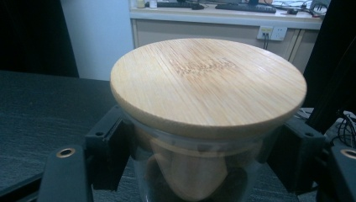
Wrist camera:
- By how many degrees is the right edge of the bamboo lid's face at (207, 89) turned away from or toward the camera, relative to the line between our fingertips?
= 0 degrees
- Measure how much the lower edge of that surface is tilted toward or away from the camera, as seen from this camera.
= 55 degrees toward
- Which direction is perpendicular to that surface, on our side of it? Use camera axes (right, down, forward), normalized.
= (0.01, -0.78, -0.62)
